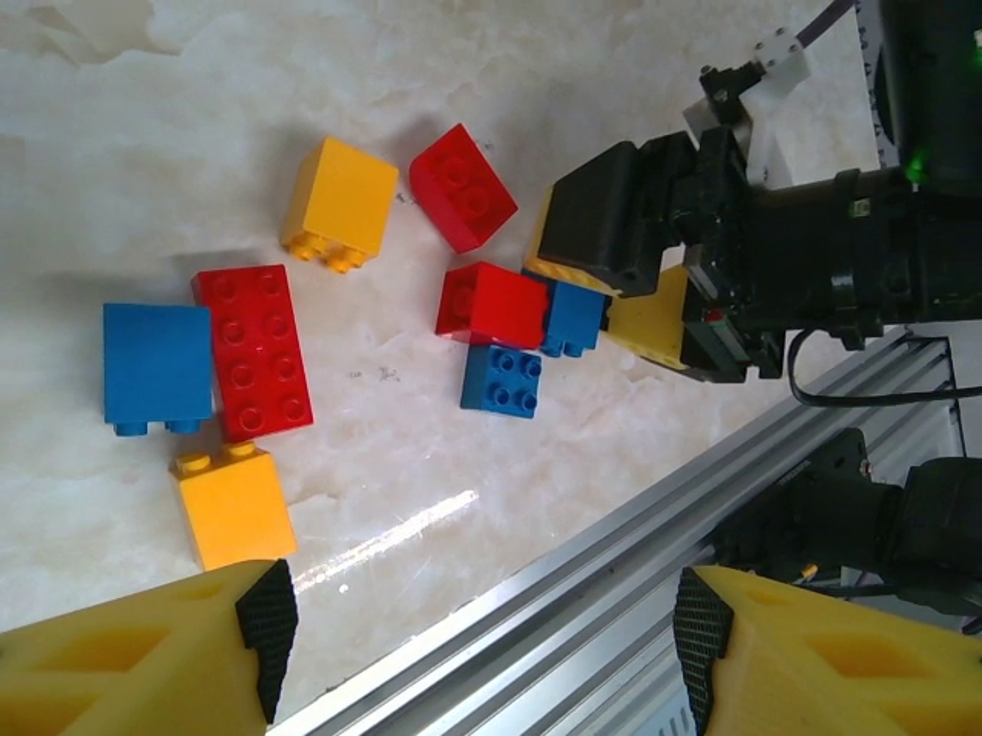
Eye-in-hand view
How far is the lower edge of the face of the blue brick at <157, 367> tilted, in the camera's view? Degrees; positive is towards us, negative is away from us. 0
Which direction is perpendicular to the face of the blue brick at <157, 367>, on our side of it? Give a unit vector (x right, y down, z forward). x=0.56, y=-0.01, z=-0.83
